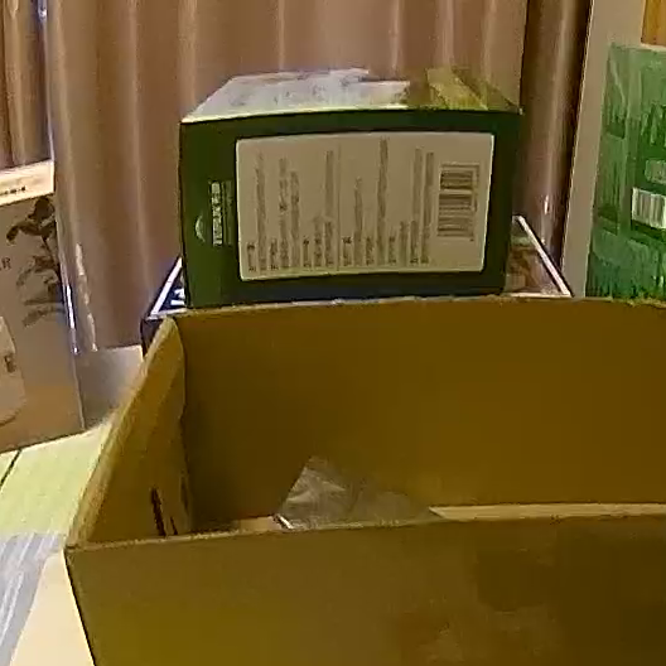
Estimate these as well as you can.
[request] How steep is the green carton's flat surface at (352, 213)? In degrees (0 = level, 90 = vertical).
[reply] 90 degrees
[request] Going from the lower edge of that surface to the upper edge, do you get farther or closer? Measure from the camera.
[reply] Closer
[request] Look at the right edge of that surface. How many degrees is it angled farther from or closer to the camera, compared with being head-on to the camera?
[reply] 0 degrees
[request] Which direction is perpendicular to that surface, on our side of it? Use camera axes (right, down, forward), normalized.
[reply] x=0.00, y=0.37, z=-0.93
